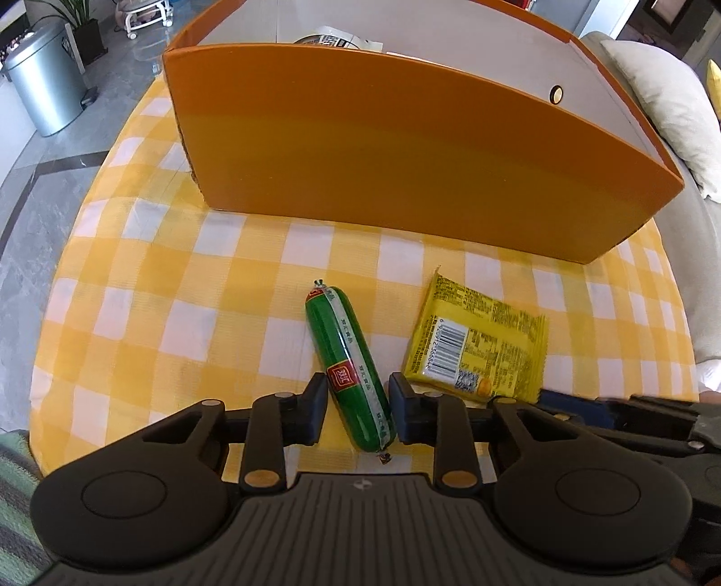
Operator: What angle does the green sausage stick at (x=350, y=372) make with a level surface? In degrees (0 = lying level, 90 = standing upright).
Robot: 1 degree
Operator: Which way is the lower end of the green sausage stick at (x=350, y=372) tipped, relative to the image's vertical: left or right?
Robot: Right
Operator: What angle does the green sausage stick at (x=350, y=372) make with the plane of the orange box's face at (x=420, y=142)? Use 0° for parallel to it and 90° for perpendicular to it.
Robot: 67 degrees
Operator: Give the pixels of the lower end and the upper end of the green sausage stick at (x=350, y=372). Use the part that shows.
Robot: (x=383, y=463) and (x=318, y=279)
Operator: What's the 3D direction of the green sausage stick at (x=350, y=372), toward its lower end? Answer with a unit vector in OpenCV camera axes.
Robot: x=0.33, y=0.90, z=-0.29
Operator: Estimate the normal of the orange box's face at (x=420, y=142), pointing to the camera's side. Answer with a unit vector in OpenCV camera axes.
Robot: x=-0.05, y=0.92, z=-0.40
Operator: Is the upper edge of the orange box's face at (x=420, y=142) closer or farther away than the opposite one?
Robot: Closer
